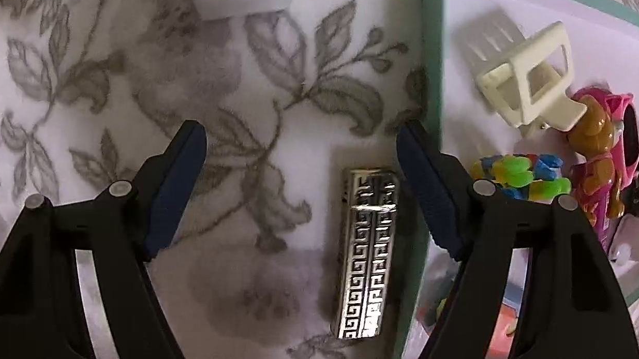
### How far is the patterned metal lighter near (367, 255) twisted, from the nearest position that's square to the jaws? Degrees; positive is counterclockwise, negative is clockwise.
-1

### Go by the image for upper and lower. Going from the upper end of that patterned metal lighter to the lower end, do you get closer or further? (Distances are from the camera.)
further

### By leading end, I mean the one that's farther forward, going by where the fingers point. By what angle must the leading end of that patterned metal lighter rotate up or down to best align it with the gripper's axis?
turn it down by 57°

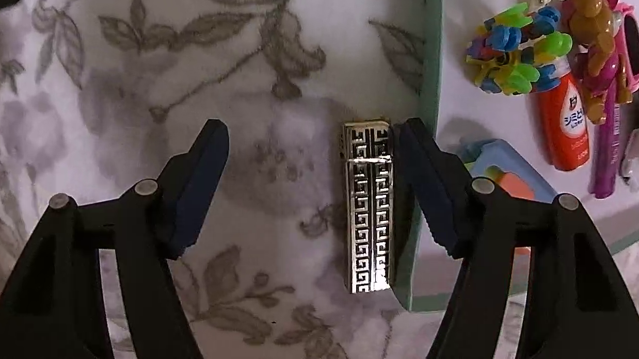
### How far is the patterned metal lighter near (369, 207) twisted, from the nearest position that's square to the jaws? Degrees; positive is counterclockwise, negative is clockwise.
4

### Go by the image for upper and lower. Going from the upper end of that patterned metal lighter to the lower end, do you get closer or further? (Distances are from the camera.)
further

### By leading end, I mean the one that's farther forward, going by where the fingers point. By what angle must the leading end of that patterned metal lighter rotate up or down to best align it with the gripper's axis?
turn it down by 63°

